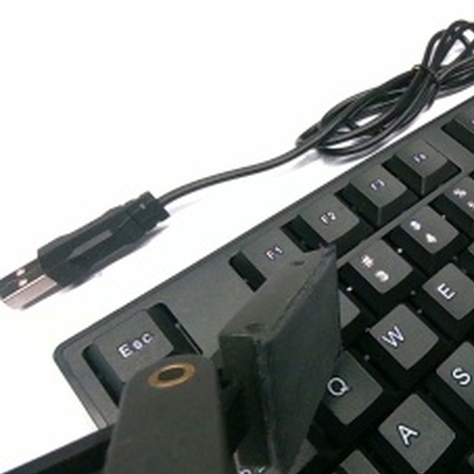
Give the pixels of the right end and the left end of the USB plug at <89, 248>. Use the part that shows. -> <159, 204> and <3, 299>
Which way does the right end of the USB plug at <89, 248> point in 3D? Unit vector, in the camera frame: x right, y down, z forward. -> [0.80, -0.60, 0.07]
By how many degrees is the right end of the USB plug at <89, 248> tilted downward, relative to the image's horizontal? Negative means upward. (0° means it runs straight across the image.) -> -31
